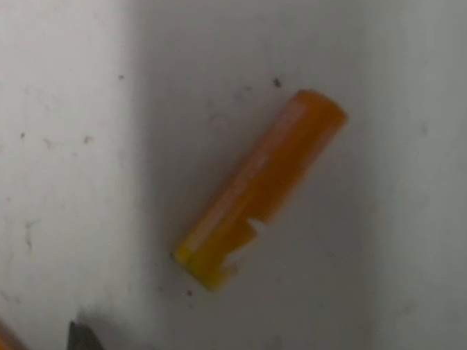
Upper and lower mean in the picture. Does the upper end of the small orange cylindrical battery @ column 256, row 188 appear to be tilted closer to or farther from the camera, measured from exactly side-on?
farther
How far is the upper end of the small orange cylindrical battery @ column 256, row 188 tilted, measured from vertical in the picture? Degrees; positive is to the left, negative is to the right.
-39
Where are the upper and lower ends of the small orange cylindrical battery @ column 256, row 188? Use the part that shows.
column 330, row 99 and column 188, row 271
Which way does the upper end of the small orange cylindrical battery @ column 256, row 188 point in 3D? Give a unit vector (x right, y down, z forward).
[0.62, -0.76, 0.19]
